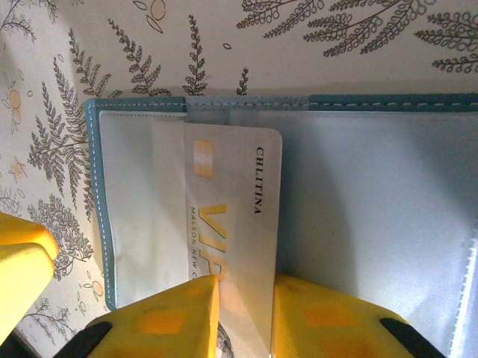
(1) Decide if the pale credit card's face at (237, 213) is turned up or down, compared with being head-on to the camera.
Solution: down
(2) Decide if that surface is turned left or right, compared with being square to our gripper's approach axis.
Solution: left
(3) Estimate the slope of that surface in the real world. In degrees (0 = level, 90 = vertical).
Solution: 5°
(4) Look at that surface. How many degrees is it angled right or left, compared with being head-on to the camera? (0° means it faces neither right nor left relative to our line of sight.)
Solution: left by 38°
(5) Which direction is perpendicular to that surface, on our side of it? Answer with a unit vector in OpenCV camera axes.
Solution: (-0.59, 0.16, -0.79)
